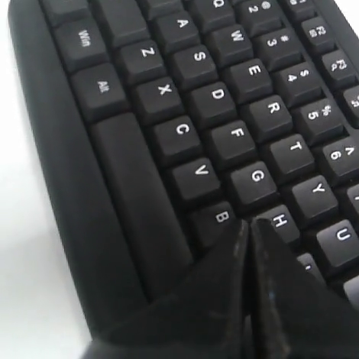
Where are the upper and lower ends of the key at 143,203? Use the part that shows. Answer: 111,117 and 174,291
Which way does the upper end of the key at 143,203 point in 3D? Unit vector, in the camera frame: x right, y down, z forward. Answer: x=-0.35, y=-0.88, z=0.31
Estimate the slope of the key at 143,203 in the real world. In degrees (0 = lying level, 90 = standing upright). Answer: 0°
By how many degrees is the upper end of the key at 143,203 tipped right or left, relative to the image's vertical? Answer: left by 20°
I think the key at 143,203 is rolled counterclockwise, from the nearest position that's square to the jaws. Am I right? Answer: yes
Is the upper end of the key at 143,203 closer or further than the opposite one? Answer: further
